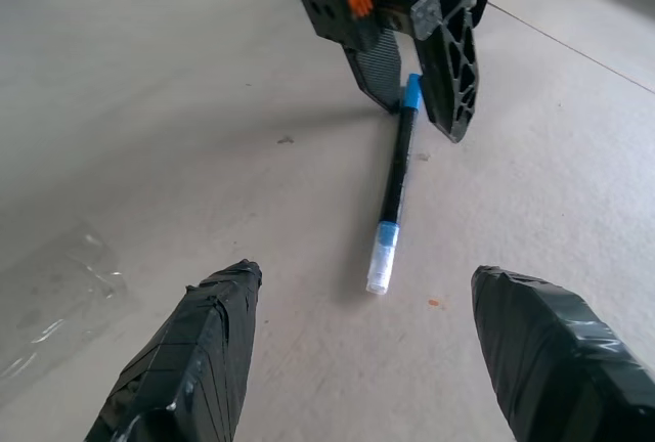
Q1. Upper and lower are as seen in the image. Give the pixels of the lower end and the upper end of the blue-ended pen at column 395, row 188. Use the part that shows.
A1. column 376, row 293 and column 415, row 74

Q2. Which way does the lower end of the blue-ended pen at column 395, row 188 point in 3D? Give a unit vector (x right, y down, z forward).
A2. x=-0.22, y=0.80, z=-0.55

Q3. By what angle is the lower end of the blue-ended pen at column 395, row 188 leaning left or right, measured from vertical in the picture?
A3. 10° left

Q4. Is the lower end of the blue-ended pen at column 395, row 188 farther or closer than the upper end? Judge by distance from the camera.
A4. Closer

